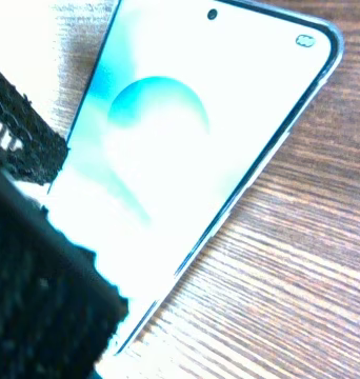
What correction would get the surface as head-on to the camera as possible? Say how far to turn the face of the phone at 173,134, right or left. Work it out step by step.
Normal (right, down, forward): x=-0.30, y=0.22, z=-0.93
Result: Turn it right by 19 deg
